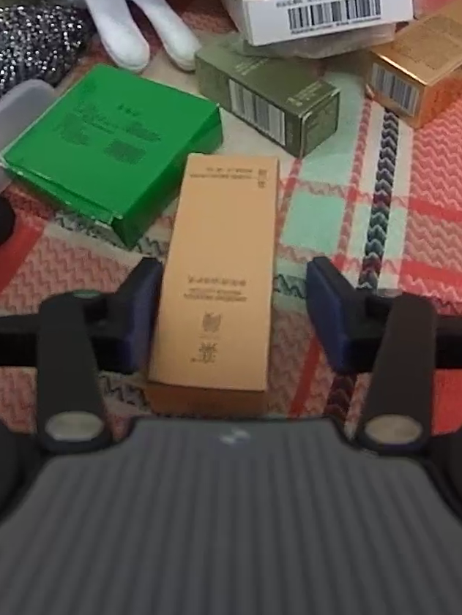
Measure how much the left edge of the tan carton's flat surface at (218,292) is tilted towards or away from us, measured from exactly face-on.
Away by 3 deg
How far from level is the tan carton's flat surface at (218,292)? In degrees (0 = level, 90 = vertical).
5 deg
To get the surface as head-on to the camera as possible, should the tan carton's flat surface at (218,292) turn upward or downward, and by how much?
Turn it down by 31 deg
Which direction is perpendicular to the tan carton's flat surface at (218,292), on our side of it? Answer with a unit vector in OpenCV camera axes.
[-0.02, -0.48, -0.87]
